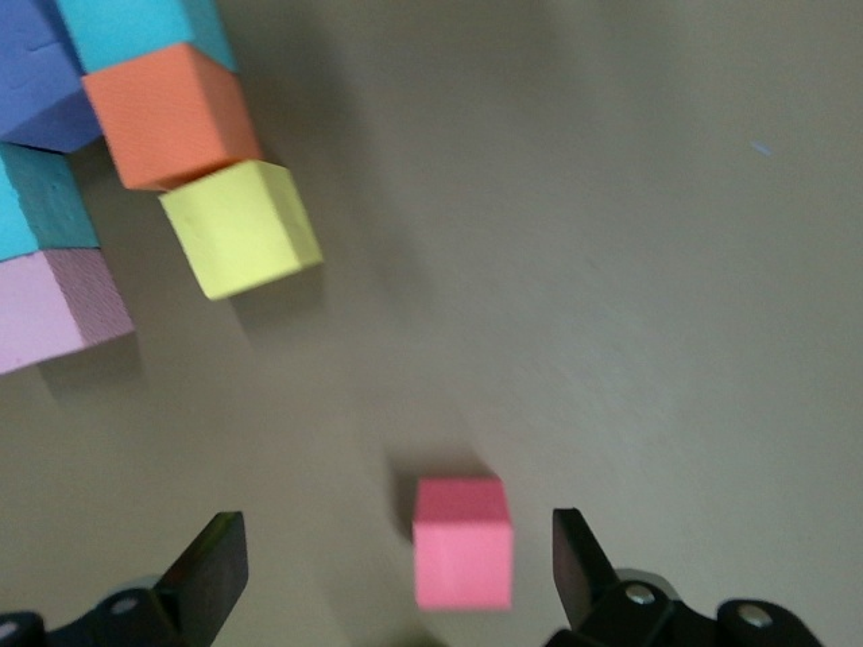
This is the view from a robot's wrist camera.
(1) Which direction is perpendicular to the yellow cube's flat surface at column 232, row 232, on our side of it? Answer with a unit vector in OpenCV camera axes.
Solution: x=-0.01, y=0.19, z=-0.98
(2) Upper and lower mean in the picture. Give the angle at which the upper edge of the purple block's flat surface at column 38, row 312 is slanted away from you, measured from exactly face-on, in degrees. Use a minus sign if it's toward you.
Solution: -11
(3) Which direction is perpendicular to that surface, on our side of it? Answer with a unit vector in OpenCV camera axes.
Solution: x=0.04, y=0.18, z=-0.98
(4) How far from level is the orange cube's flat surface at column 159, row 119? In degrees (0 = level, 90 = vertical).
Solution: 1 degree
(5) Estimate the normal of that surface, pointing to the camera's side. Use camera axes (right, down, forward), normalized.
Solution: x=-0.04, y=0.20, z=-0.98
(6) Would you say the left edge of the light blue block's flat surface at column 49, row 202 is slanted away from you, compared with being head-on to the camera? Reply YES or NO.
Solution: NO
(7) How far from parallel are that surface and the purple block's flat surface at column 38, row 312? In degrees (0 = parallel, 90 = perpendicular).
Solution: 88 degrees
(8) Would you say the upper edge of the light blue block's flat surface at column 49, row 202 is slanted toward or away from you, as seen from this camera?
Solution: away from me
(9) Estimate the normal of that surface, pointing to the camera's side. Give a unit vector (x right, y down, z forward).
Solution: x=0.96, y=-0.28, z=-0.04
